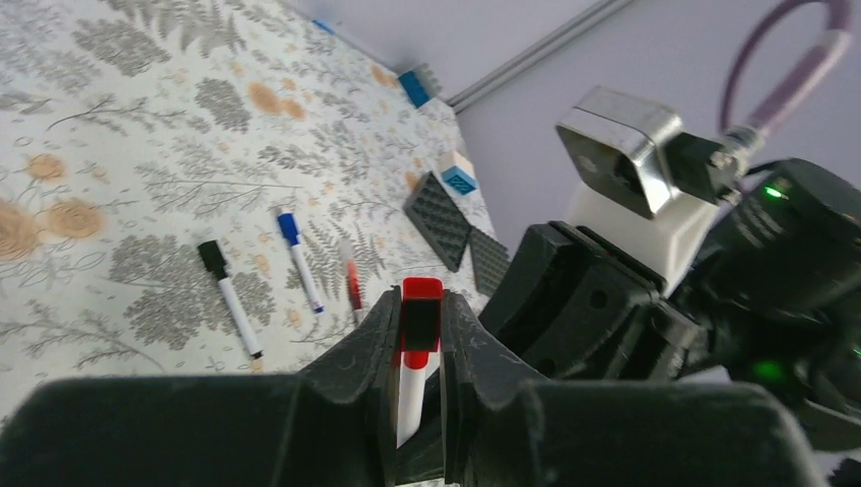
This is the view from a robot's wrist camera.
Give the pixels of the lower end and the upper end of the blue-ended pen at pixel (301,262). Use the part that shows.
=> (318,313) and (283,211)
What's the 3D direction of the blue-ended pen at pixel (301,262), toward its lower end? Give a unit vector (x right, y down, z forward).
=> x=0.35, y=0.93, z=-0.09
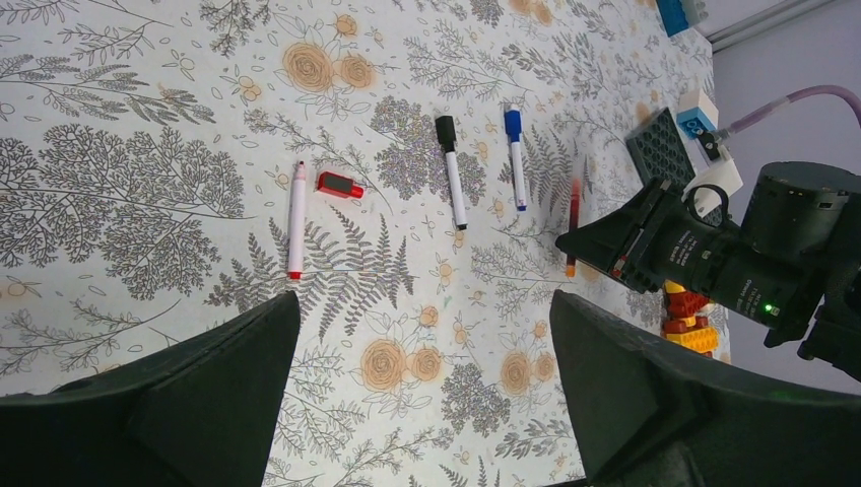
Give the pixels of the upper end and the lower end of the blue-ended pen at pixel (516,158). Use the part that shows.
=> (511,105) and (522,210)
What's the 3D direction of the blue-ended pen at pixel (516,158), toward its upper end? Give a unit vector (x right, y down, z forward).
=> x=-0.09, y=-0.99, z=0.07
